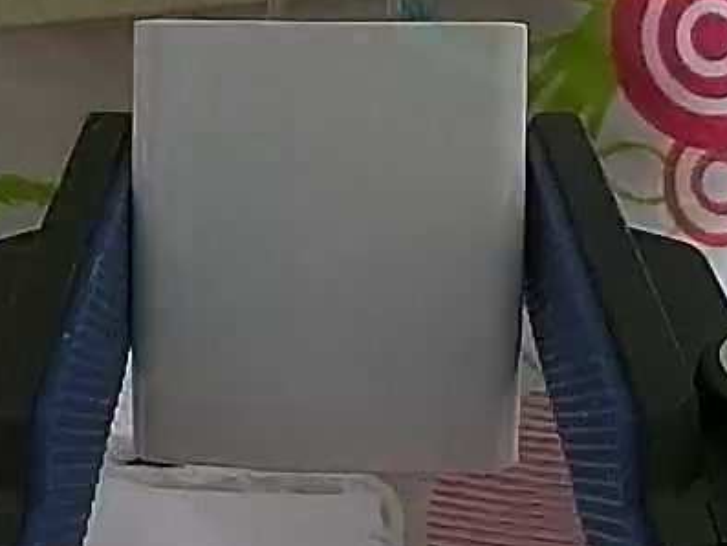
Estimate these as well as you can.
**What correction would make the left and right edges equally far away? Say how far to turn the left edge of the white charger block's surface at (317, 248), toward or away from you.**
Turn it toward me by 5 degrees.

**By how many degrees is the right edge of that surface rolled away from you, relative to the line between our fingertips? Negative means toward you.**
-5

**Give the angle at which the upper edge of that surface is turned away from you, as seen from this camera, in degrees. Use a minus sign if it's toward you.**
-5

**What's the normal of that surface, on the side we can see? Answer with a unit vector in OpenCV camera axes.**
x=-0.05, y=0.11, z=-0.99

